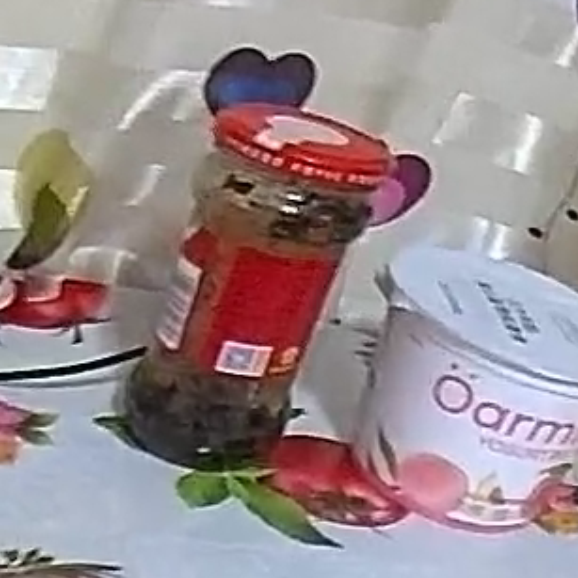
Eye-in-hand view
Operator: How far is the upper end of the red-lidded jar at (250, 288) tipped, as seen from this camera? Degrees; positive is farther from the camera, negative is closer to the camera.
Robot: -23
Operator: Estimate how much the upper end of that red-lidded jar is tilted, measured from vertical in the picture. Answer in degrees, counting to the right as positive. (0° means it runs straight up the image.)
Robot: 19
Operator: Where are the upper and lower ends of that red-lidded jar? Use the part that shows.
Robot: (315, 113) and (194, 467)
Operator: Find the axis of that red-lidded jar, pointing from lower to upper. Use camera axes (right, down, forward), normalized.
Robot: [0.28, -0.89, -0.37]
